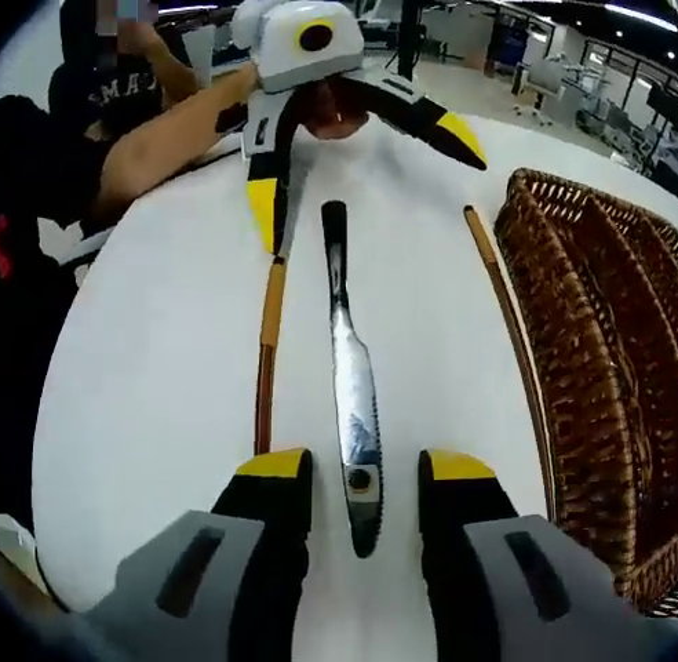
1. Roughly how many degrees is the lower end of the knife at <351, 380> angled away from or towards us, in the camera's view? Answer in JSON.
{"direction": "towards", "degrees": 30}
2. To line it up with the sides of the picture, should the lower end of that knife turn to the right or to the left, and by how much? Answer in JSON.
{"turn": "left", "degrees": 7}
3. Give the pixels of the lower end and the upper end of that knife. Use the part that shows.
<374, 556> and <331, 201>
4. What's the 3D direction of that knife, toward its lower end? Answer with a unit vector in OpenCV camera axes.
x=0.09, y=0.87, z=-0.49
